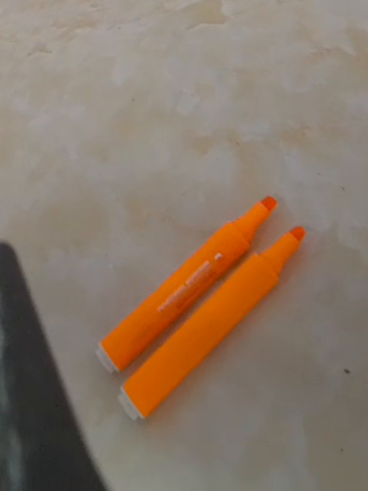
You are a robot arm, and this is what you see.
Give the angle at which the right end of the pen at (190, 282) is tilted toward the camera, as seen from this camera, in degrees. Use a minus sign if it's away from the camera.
-2
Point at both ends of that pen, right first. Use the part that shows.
(275, 199) and (103, 366)
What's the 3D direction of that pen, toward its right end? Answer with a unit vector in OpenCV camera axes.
(0.74, -0.66, 0.06)
